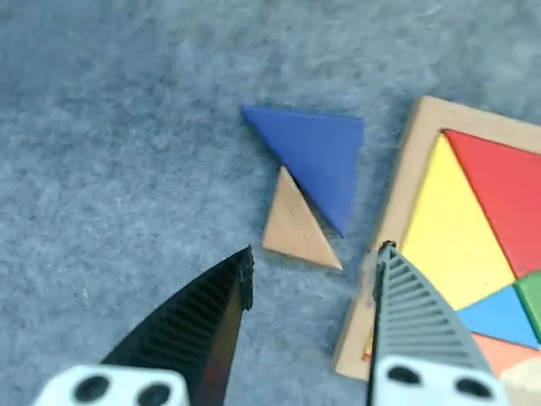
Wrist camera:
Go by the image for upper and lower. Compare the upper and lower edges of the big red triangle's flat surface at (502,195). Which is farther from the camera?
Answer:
Lower.
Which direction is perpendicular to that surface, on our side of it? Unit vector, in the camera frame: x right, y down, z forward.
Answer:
x=0.03, y=0.19, z=-0.98
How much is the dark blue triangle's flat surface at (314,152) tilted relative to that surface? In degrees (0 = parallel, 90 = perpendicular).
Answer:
0 degrees.
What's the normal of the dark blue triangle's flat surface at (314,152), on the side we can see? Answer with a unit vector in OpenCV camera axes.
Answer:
x=0.04, y=0.19, z=-0.98
